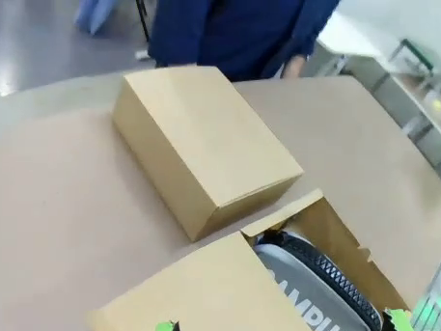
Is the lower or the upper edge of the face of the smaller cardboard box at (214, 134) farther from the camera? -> Upper
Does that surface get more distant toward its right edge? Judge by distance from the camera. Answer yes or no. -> Yes
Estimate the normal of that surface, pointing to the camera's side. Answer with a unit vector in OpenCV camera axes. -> (0.41, -0.61, -0.68)
